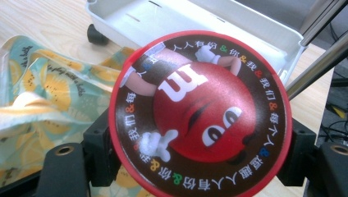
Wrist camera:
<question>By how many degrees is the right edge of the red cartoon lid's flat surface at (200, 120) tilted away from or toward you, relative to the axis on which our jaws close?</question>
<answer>0 degrees</answer>
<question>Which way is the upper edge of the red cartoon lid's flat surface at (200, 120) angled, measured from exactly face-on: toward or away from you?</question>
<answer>away</answer>
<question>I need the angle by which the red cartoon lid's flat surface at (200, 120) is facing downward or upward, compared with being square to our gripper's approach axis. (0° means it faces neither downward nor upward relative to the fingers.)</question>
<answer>33 degrees up</answer>
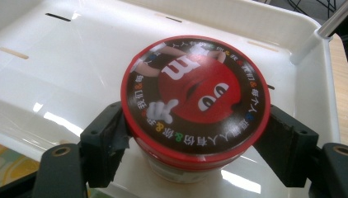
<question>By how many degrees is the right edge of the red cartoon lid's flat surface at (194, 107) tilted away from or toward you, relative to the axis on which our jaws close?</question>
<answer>0 degrees</answer>
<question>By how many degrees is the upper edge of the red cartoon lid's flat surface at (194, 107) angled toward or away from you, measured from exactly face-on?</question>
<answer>23 degrees away</answer>
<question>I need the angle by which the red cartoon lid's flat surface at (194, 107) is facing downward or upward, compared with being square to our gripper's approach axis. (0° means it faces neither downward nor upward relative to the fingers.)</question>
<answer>44 degrees up</answer>
